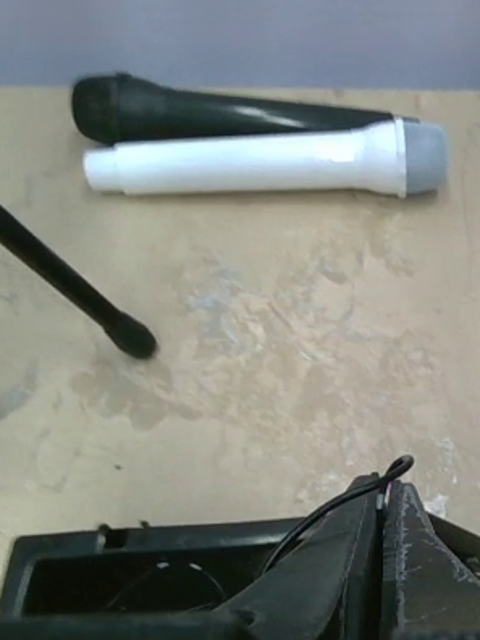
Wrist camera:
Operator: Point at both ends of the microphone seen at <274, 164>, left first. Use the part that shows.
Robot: <85, 173> and <447, 156>
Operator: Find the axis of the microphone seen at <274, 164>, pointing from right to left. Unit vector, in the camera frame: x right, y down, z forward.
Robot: [-0.97, 0.06, 0.24]
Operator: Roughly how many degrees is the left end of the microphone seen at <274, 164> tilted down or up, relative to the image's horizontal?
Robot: down by 3 deg
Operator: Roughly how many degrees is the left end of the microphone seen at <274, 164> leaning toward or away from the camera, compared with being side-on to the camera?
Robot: away from the camera by 11 deg
